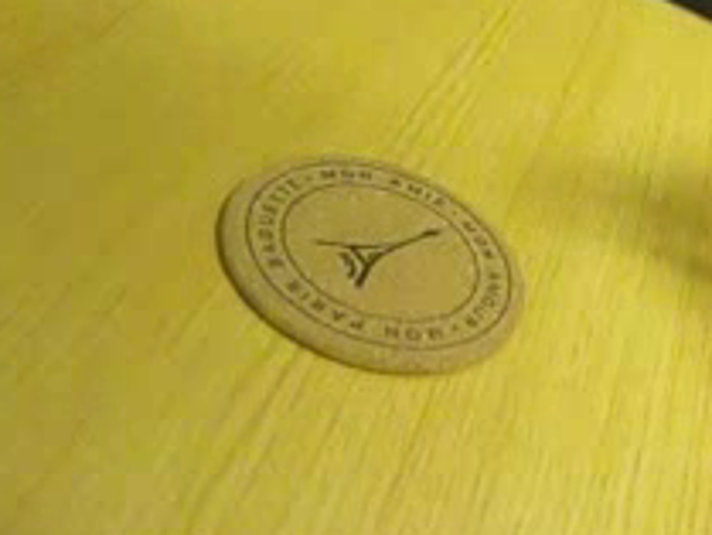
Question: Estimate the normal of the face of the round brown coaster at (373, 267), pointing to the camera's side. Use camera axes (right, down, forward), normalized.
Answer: (0.28, -0.68, -0.68)

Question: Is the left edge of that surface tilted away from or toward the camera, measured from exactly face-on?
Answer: toward the camera

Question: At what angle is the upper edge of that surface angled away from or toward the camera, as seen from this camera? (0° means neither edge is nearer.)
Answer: 45 deg away from the camera

